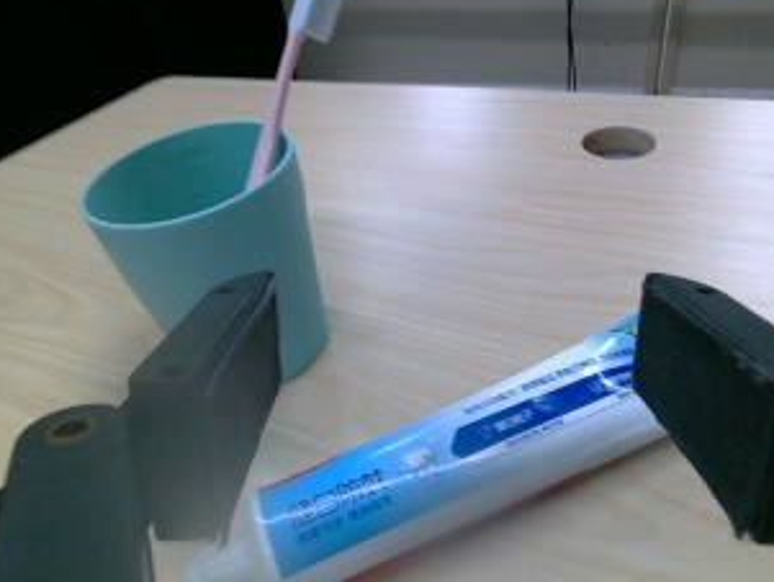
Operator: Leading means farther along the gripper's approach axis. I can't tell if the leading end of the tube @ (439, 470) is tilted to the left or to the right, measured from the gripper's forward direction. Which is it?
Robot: right
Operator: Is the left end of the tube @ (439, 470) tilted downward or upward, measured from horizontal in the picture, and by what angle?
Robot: 24 degrees down
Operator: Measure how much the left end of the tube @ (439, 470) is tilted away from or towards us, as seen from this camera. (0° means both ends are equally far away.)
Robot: 17 degrees towards
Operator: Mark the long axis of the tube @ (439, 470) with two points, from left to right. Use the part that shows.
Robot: (194, 578) and (668, 369)
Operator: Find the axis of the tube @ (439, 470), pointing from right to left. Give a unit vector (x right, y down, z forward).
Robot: (-0.92, 0.29, -0.27)
